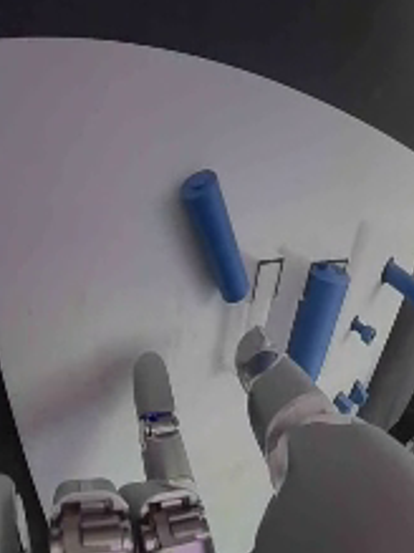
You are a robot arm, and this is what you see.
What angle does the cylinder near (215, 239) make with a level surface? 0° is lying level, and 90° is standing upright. 5 degrees
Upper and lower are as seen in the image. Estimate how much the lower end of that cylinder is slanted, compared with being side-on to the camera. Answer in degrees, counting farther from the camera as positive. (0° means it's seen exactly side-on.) 33
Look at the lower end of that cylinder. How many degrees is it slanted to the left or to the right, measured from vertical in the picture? Right by 21 degrees
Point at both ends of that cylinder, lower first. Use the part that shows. (239, 302) and (191, 175)
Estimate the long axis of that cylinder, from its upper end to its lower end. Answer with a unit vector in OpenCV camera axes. x=0.37, y=0.71, z=0.59
